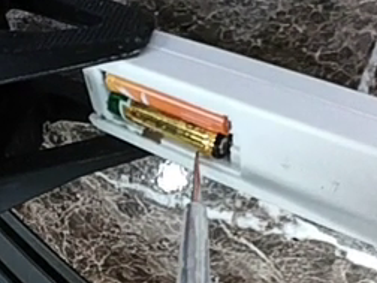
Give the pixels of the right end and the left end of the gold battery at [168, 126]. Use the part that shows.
[229, 151] and [107, 101]
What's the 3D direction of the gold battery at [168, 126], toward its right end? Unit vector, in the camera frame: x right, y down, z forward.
x=0.82, y=0.34, z=-0.46
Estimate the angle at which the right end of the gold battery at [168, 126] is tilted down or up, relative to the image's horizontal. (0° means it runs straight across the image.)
23 deg down
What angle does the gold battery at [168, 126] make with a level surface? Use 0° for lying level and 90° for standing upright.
0 deg
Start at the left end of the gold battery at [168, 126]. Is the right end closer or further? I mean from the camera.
closer
